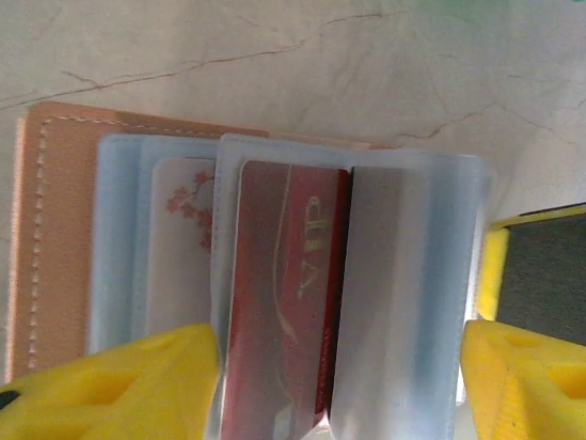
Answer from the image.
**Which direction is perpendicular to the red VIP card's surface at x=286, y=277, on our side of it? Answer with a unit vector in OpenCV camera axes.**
x=0.60, y=0.16, z=-0.78

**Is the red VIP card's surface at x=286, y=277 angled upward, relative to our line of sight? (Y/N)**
N

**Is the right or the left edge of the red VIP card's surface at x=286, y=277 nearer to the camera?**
left

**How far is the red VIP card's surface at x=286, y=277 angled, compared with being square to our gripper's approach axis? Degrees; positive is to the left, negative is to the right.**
-44

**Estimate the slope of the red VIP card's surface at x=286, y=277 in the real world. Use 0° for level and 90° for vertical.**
5 degrees

